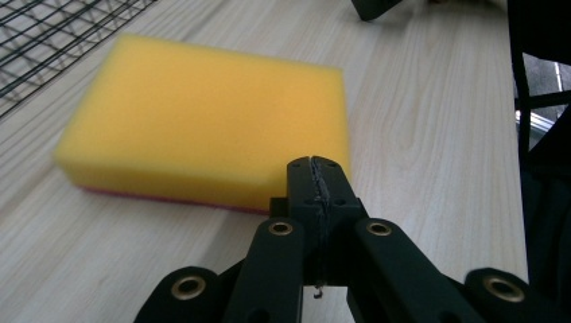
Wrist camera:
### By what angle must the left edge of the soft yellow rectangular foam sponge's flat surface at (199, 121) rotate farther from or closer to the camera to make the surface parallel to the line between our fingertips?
turn it farther from the camera by 12 deg

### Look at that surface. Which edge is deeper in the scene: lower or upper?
the upper edge

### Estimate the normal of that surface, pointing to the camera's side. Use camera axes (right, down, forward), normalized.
[0.20, -0.49, -0.85]

